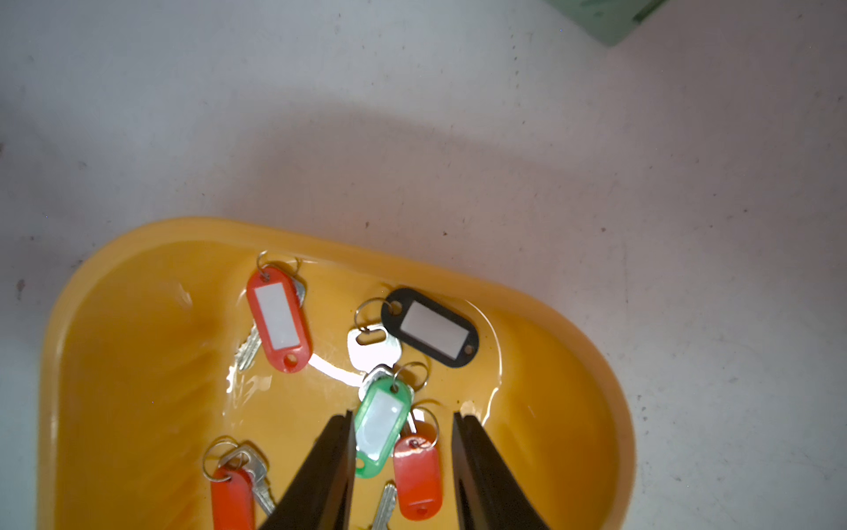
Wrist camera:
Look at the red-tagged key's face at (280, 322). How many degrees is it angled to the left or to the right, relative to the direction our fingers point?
0°
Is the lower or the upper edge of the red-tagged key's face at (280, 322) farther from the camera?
lower
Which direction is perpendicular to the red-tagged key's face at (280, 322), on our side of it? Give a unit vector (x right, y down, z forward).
(0.03, 0.19, -0.98)
